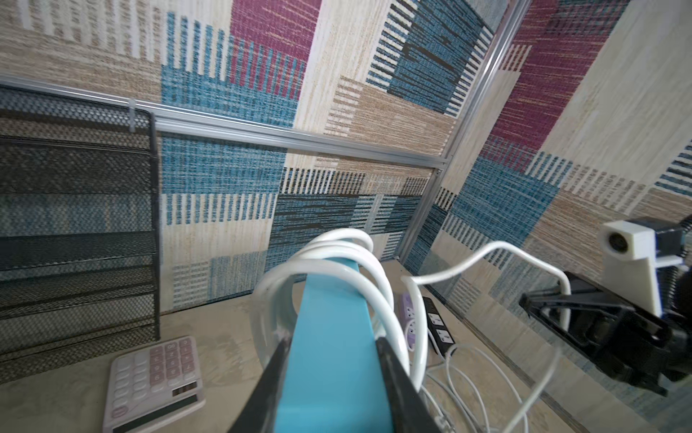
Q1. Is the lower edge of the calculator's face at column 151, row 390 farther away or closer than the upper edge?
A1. closer

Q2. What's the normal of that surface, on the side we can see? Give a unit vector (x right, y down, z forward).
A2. x=0.25, y=-0.93, z=-0.28

